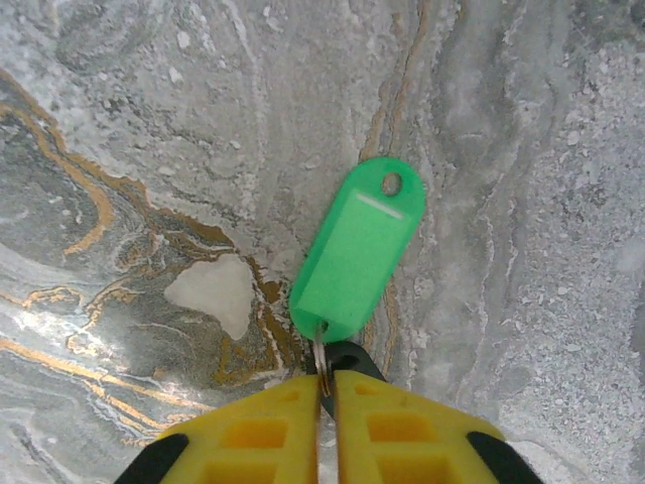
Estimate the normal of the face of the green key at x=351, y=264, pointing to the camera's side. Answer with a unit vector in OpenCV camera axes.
(0.22, 0.21, -0.95)
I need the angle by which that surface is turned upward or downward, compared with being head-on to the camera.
downward by 16°
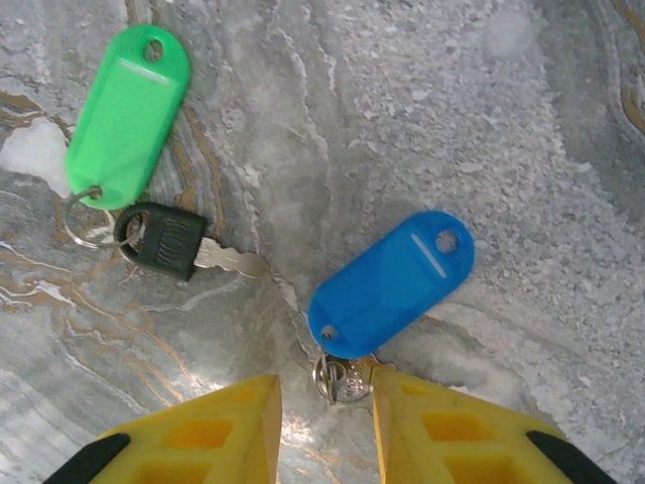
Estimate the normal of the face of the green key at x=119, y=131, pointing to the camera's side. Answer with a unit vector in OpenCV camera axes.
(-0.07, 0.07, -1.00)
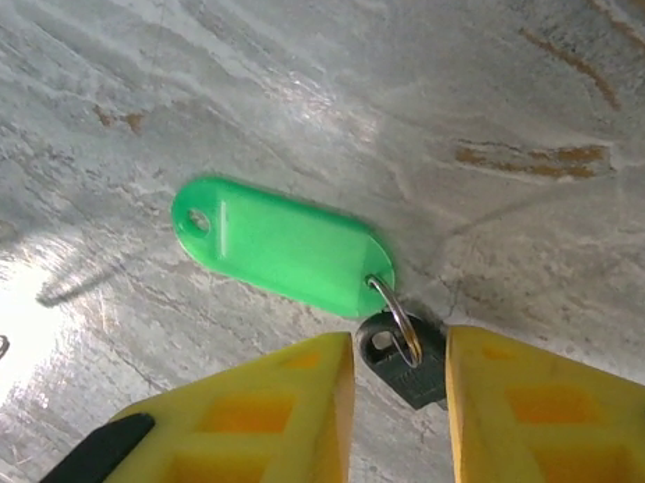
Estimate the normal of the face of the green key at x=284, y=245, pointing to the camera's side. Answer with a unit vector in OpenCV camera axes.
(-0.41, 0.51, -0.75)
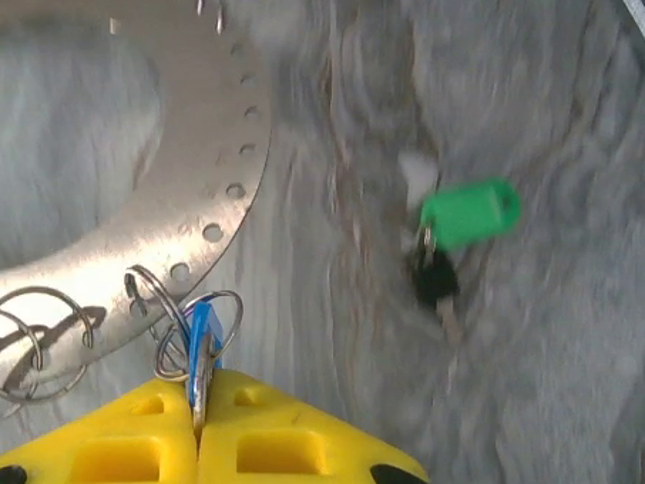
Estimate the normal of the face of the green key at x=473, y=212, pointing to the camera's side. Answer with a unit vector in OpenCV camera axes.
(0.46, -0.10, -0.88)
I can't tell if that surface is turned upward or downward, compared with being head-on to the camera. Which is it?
upward
